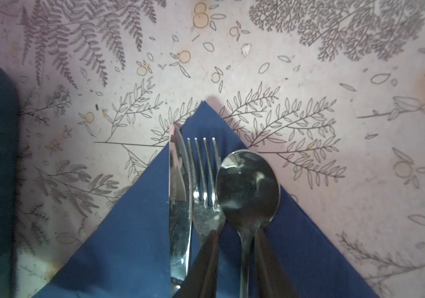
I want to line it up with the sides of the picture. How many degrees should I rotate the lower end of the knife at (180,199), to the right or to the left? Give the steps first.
Ends: lower (181,293); upper (179,124)
Result: turn it left by 1°
